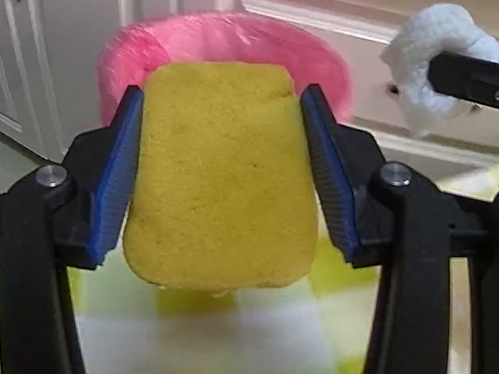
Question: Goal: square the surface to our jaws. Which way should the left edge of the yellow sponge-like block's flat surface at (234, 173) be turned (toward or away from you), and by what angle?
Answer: 0 degrees.

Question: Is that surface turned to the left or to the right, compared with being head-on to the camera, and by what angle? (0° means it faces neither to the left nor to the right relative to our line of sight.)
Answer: 2 degrees right.

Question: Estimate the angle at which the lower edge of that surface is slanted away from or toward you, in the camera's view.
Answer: 17 degrees toward.

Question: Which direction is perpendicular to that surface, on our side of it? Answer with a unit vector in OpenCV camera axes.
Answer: [0.06, -0.26, -0.96]

